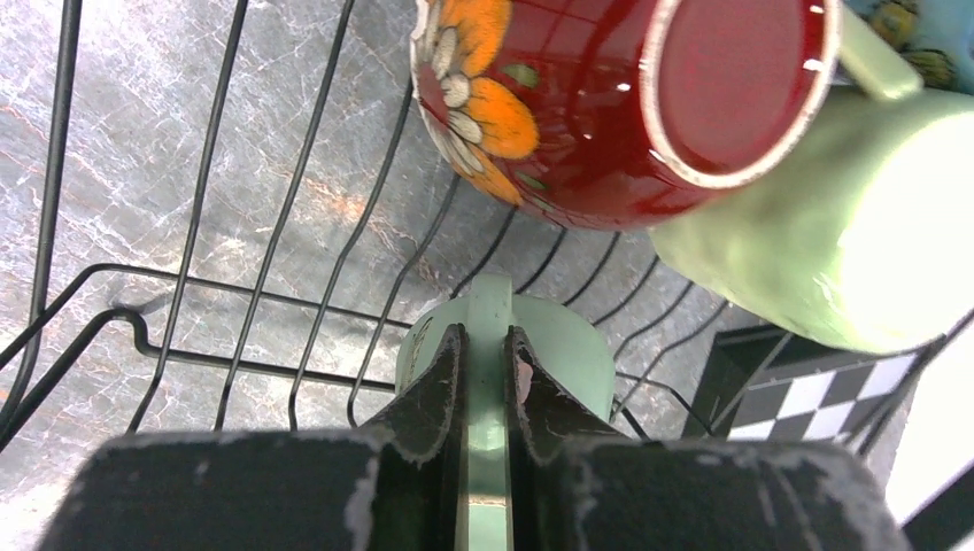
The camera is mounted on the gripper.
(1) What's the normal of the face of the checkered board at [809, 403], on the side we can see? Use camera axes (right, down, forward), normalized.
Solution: x=0.27, y=0.49, z=-0.83
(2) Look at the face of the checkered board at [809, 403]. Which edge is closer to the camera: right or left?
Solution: Left.
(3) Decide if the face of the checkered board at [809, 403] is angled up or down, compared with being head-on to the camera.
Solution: Down.
